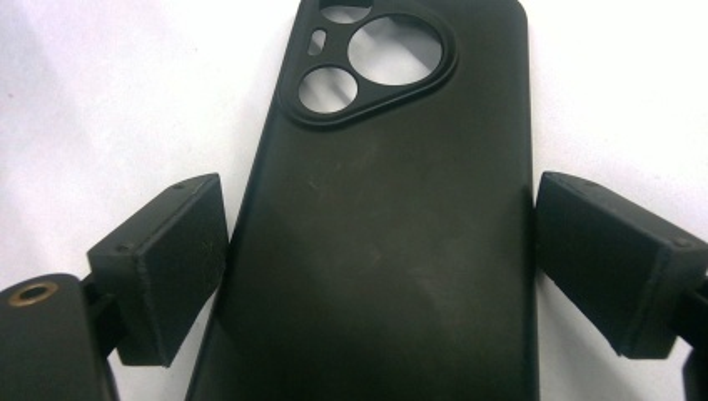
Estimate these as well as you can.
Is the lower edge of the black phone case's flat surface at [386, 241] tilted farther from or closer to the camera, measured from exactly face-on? closer to the camera
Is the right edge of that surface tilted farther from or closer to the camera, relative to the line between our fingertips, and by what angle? 4° closer to the camera
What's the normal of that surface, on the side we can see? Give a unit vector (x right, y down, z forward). x=-0.07, y=-0.39, z=-0.92
